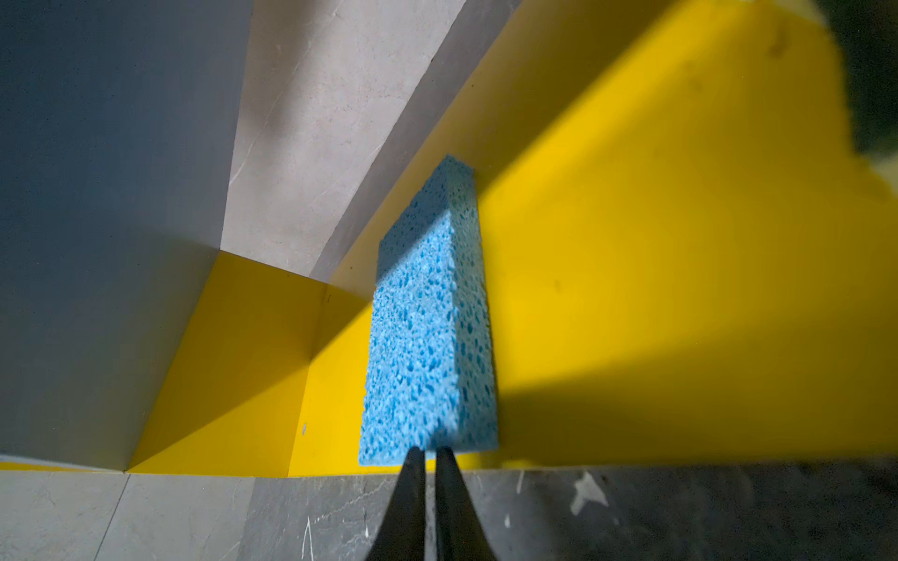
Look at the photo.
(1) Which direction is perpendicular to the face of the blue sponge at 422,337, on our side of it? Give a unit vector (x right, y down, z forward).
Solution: x=-0.79, y=-0.29, z=-0.54
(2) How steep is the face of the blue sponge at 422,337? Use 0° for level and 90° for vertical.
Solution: 2 degrees
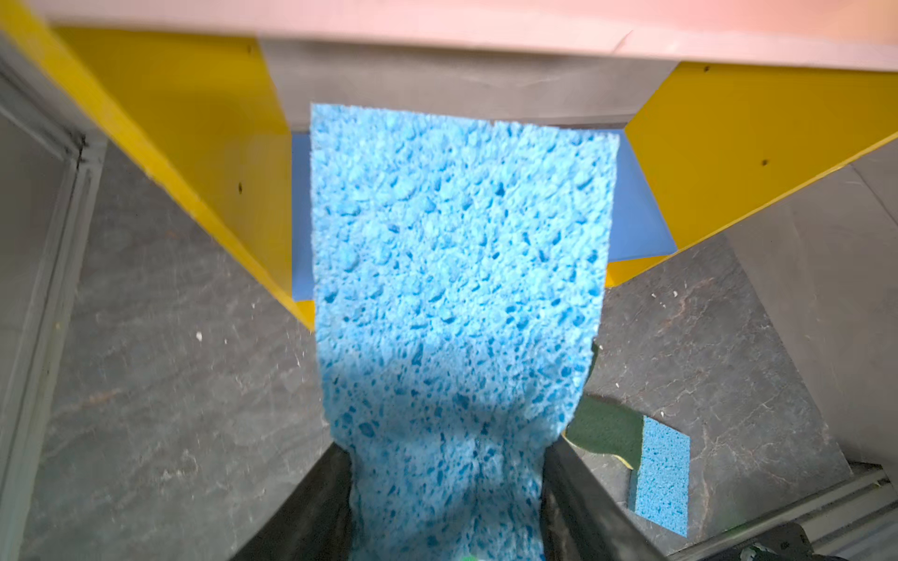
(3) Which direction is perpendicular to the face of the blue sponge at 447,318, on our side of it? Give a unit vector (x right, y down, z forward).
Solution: x=0.04, y=0.17, z=-0.98
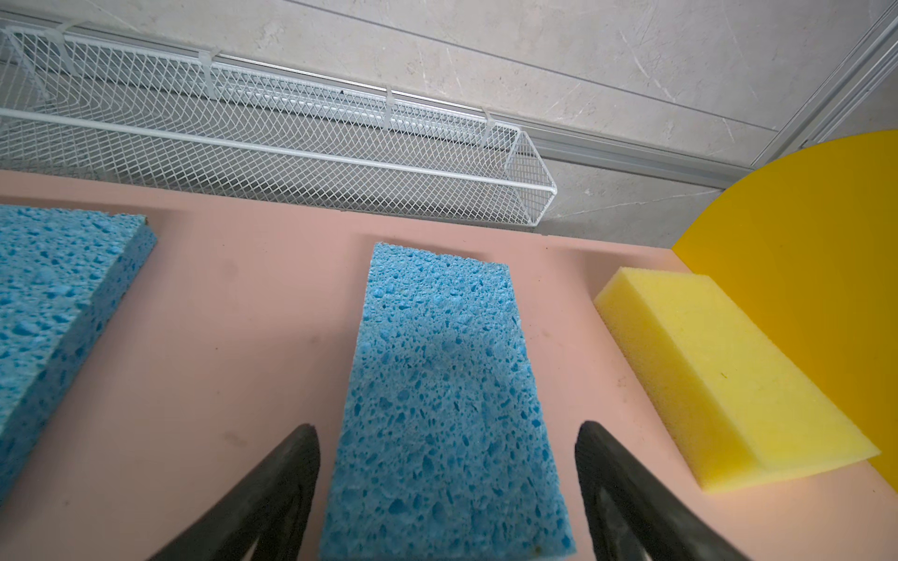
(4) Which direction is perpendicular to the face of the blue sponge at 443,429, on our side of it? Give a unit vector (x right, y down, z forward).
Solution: x=0.24, y=-0.70, z=-0.67
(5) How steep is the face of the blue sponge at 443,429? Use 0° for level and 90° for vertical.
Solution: 2 degrees
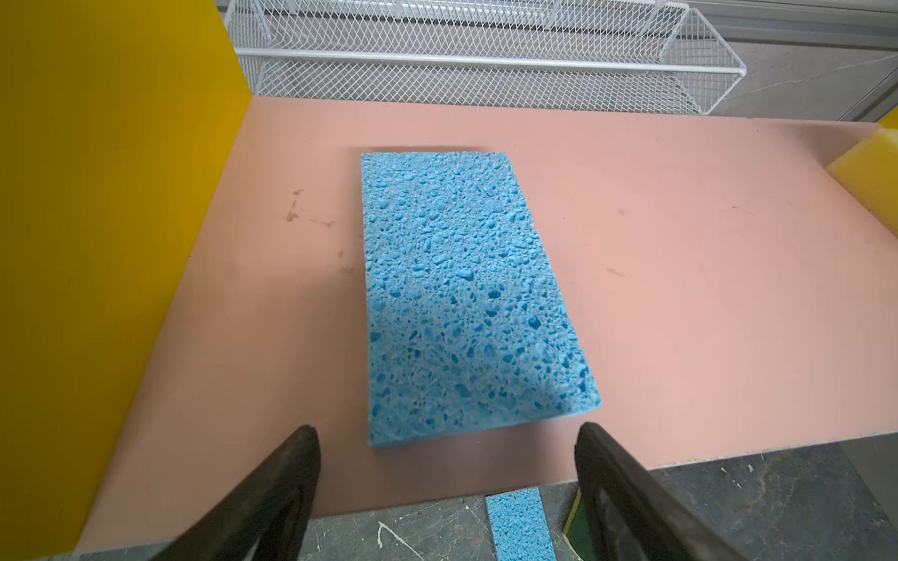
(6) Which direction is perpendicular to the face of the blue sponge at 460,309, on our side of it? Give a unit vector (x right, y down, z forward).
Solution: x=0.11, y=-0.51, z=-0.85
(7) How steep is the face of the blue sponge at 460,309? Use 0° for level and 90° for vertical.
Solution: 0 degrees
